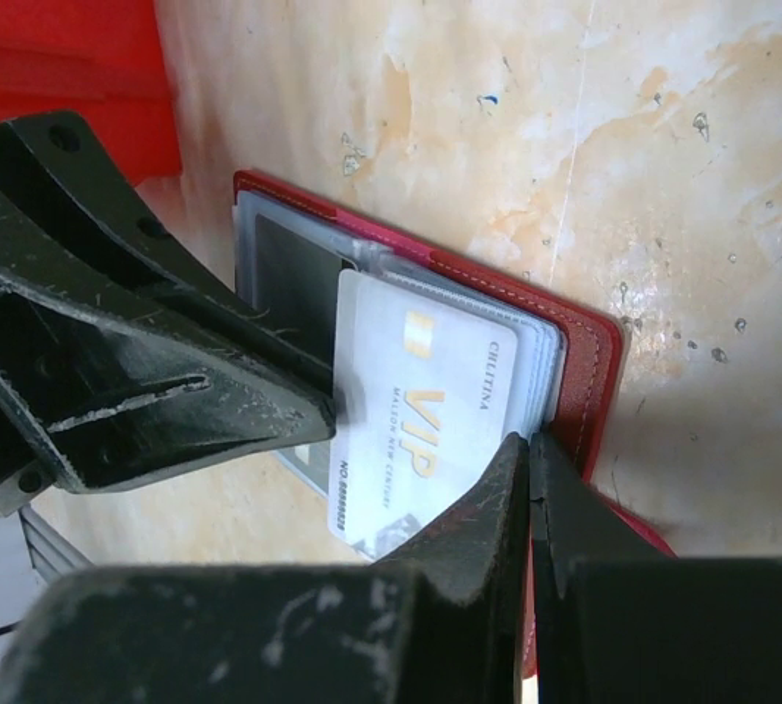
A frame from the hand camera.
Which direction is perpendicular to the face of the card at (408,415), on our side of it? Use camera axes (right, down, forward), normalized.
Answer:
(-0.69, 0.20, -0.70)
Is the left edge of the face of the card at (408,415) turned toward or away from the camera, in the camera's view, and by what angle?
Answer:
away by 44 degrees
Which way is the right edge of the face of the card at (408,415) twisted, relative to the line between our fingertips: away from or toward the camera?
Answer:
toward
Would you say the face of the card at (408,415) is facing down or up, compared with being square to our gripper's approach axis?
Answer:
up
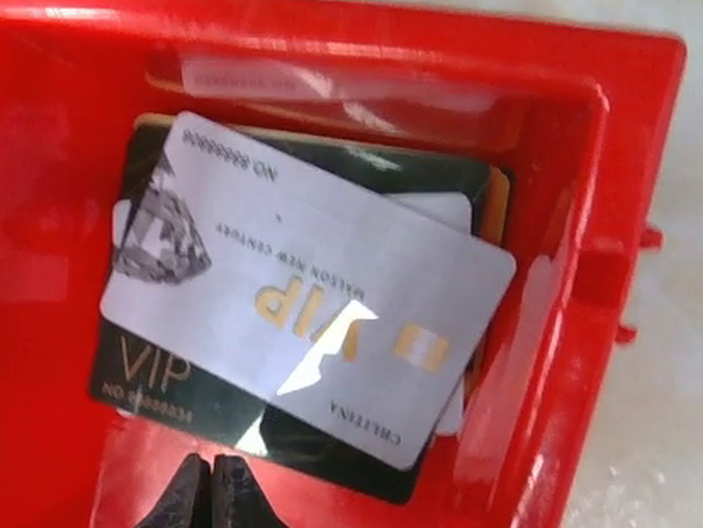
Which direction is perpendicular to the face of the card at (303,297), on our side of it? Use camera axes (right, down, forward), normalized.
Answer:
(-0.09, -0.01, -1.00)
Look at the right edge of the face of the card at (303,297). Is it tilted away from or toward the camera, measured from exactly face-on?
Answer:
toward
